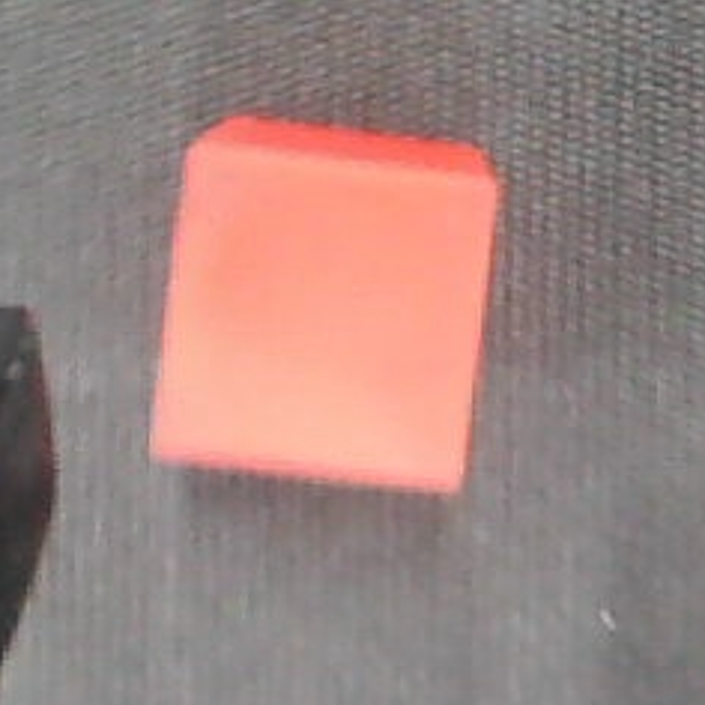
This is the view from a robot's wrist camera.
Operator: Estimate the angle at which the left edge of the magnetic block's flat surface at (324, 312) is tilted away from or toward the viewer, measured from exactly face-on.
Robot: 4 degrees away
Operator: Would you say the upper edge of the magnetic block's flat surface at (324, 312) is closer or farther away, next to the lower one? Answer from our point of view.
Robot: closer
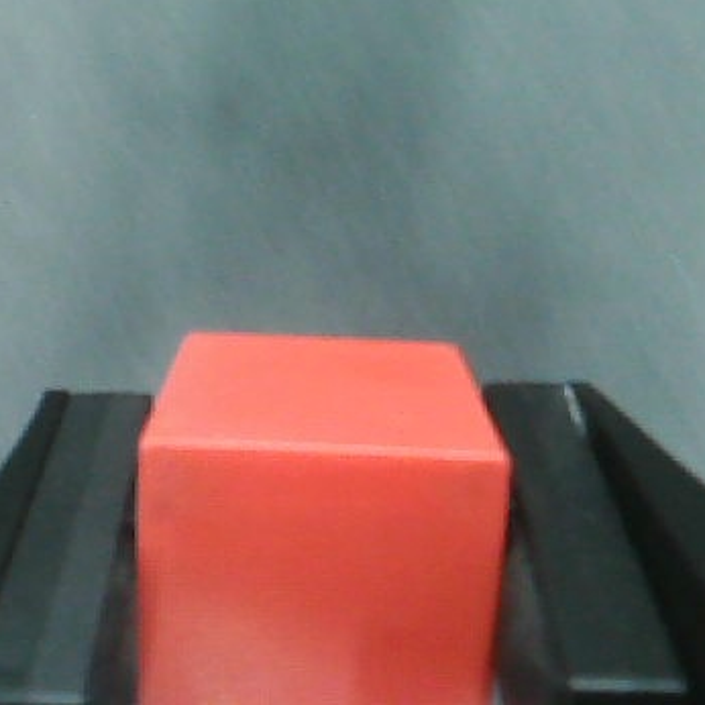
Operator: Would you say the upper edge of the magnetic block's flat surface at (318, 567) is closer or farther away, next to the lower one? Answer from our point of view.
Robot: closer
